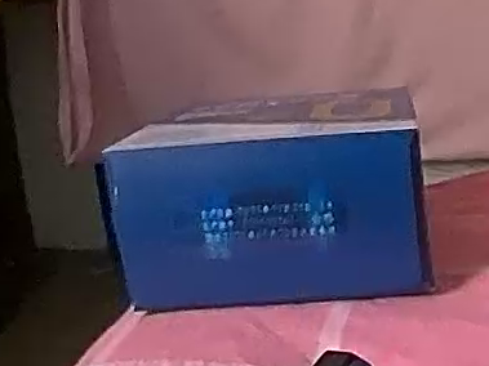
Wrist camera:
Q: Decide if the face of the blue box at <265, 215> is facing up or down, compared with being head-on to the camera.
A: Down
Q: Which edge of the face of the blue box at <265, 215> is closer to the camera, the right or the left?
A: Right
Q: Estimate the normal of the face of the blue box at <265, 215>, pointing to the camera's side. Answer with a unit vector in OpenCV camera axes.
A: [-0.18, 0.22, -0.96]
